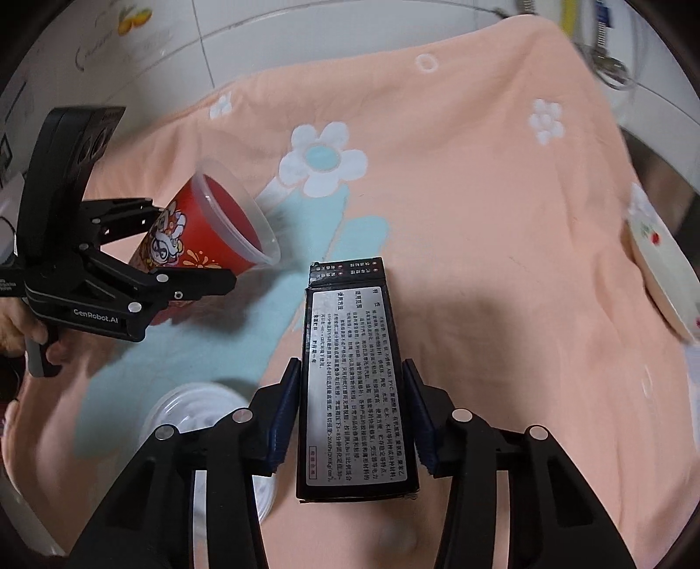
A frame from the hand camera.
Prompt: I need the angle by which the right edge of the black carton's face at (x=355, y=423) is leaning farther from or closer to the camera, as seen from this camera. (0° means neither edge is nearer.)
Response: 3 deg closer

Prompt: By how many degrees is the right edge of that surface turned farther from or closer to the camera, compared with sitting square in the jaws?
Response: 4 deg closer

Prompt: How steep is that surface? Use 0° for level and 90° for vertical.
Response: 9 deg

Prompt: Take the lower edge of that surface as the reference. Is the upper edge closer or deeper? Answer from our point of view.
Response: deeper

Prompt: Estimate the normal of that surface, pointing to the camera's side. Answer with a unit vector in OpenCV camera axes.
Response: (-0.06, -0.74, -0.67)

